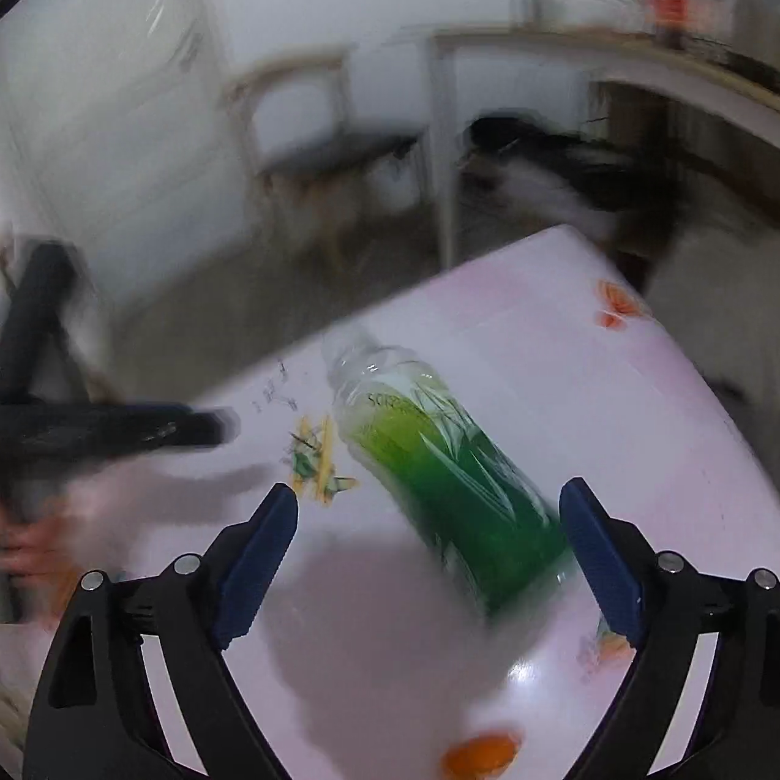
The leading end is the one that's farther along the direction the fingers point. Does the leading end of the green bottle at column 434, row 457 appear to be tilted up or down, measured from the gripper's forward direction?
Up

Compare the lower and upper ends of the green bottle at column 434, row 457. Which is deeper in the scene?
Upper

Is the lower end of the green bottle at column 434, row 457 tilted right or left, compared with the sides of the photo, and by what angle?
Right by 39 degrees

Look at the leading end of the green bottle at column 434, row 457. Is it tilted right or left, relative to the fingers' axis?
Left

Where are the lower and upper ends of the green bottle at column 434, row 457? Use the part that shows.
column 537, row 581 and column 335, row 329

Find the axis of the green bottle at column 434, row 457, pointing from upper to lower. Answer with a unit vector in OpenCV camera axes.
(0.51, 0.63, -0.59)

